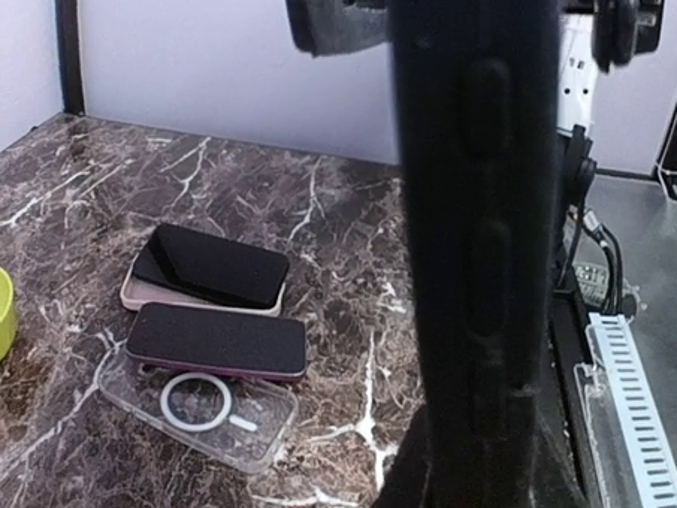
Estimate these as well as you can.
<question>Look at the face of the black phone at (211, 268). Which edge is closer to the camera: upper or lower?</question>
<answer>Lower</answer>
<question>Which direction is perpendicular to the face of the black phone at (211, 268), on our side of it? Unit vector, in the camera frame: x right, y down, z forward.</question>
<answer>[0.01, -0.66, -0.75]</answer>
